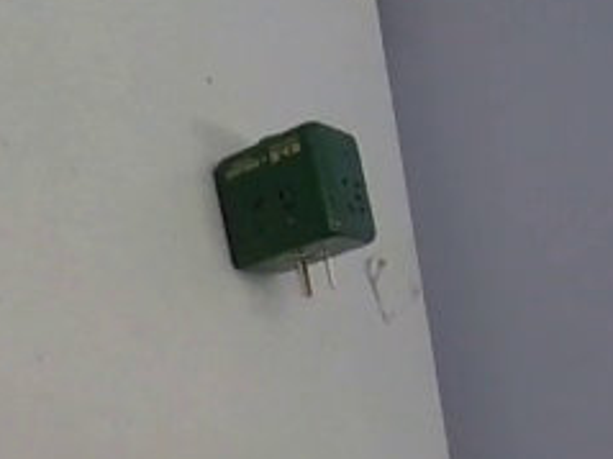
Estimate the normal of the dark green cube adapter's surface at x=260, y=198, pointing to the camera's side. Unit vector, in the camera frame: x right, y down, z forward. x=-0.40, y=-0.03, z=-0.92
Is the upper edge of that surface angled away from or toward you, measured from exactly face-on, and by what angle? Away from me by 3°.
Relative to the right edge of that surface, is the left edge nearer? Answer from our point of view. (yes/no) No.
